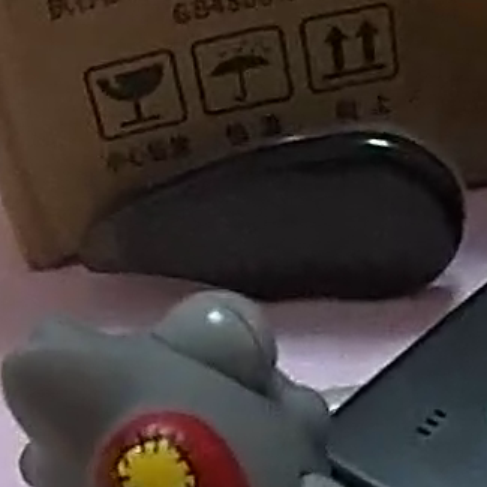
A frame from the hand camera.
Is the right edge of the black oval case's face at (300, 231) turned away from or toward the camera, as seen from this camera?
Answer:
Toward
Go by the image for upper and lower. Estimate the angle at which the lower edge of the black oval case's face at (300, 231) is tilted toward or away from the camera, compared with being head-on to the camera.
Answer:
Away by 32 deg
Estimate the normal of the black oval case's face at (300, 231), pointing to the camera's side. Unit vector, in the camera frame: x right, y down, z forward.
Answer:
[-0.24, 0.53, -0.81]
